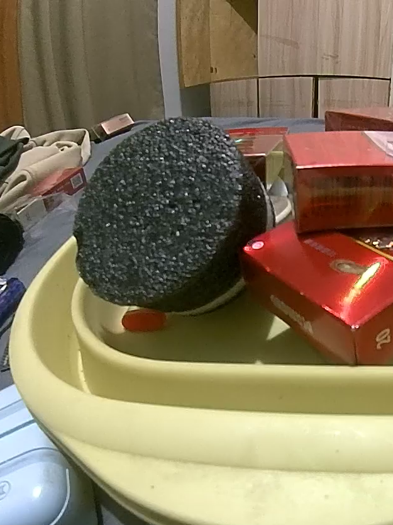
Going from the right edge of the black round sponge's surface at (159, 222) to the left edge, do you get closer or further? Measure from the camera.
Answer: Further.
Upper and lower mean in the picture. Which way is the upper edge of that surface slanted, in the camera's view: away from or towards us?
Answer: Away.
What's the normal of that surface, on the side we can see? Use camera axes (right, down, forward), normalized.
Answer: x=-0.37, y=-0.14, z=-0.92
